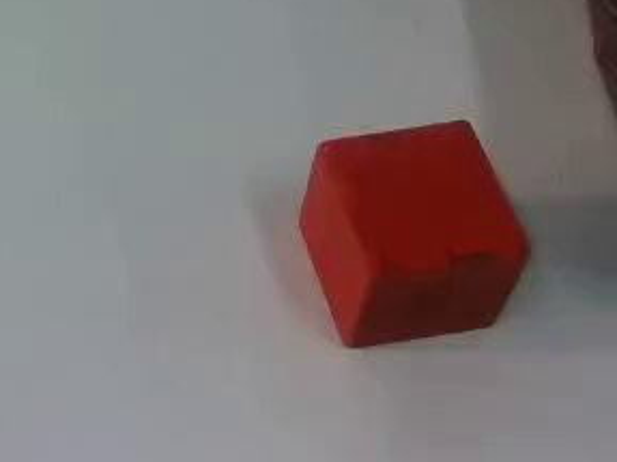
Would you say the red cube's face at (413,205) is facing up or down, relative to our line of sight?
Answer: up
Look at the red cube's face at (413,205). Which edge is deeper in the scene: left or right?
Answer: the right edge
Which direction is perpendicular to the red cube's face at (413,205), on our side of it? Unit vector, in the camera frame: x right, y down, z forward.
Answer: [0.14, -0.54, -0.83]
